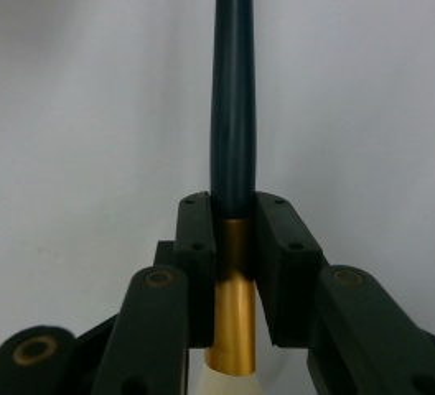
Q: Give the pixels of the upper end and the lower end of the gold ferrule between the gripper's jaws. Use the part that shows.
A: x=235, y=219 and x=237, y=375
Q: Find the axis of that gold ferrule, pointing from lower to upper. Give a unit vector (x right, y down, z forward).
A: (-0.02, -0.99, -0.10)
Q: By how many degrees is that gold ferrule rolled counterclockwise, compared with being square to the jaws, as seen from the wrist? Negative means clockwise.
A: 1
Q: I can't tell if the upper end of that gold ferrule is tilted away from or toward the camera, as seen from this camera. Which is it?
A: toward
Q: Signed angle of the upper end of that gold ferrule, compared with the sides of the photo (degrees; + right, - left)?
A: -1
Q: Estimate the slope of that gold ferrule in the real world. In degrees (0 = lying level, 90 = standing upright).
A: 2 deg
